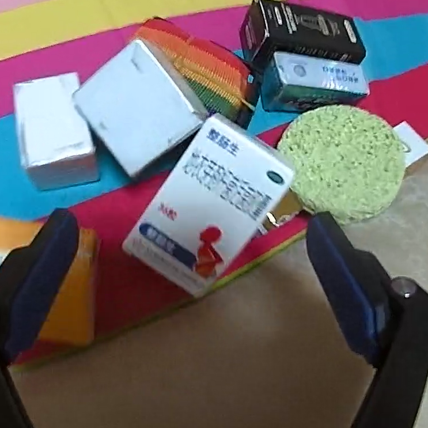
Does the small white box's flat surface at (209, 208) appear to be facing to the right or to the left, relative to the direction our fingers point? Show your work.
Normal (right, down, forward): x=-0.09, y=0.26, z=-0.96
Fingers: x=-0.07, y=-0.51, z=0.86
Result: to the left

